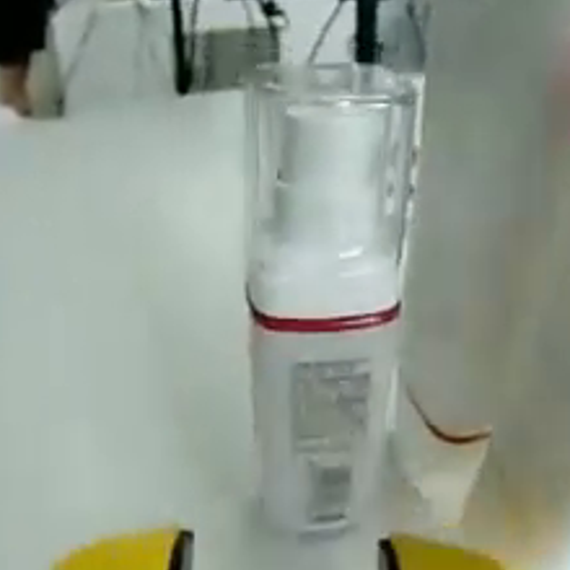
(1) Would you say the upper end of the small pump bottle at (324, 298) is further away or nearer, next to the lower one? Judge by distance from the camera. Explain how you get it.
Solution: Ends: upper (335, 63); lower (308, 533)
Axis, lower to upper (right, down, forward): (0.01, -0.88, -0.47)
Result: Nearer
